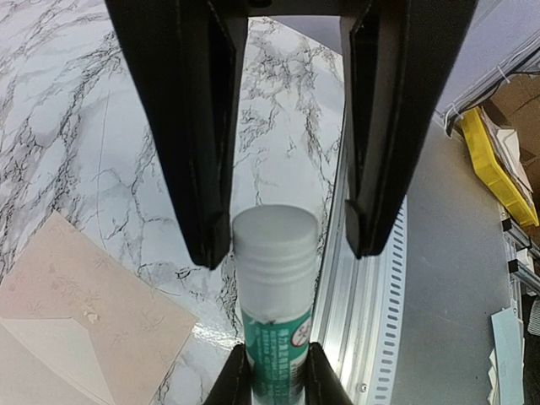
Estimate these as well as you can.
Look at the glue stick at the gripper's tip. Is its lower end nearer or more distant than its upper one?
more distant
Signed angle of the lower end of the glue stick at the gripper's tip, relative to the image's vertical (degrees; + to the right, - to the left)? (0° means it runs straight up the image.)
2
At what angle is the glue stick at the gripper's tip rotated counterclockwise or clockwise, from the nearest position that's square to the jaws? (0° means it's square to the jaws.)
0°
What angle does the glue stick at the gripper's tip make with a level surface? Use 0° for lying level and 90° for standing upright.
42°
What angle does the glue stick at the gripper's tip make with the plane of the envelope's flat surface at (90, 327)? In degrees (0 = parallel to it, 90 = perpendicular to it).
42°
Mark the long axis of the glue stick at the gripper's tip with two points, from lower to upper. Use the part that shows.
(279, 404) and (274, 205)
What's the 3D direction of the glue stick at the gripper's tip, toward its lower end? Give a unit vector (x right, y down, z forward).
(0.03, 0.93, 0.36)
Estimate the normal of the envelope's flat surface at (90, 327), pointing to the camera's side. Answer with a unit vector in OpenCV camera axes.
(0.37, -0.40, -0.84)
